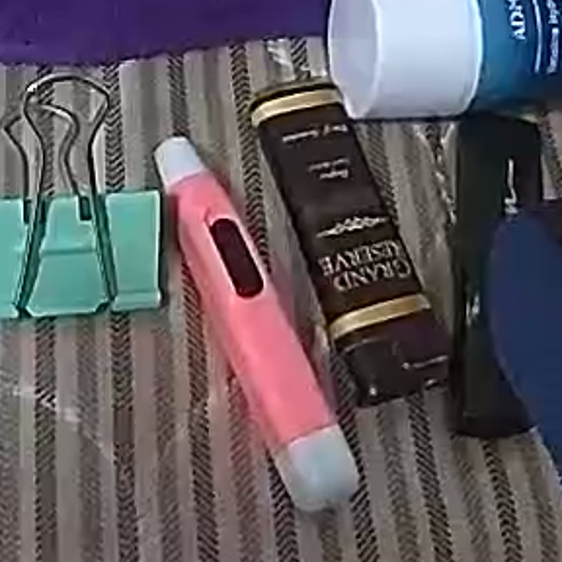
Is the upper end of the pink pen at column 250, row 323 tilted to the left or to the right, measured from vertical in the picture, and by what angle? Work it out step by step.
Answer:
Ends: upper column 167, row 138; lower column 332, row 506
Result: Left by 24 degrees.
